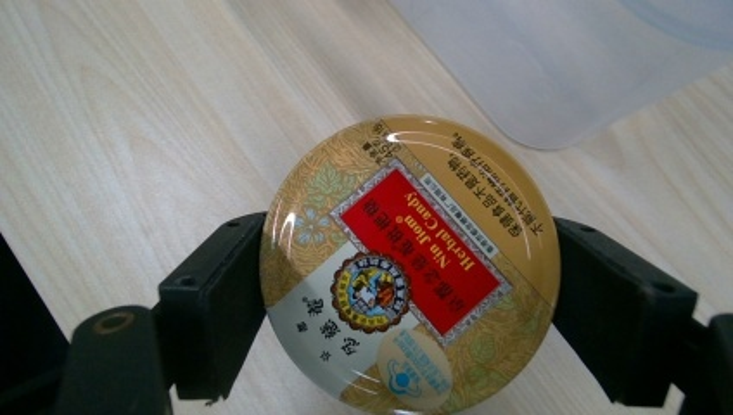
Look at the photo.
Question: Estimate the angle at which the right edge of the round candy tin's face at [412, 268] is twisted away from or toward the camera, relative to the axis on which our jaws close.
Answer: toward by 2°

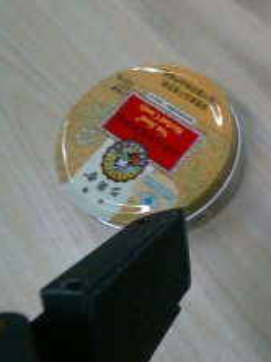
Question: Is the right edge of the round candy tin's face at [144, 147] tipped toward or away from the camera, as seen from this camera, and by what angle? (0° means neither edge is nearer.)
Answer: toward by 29°

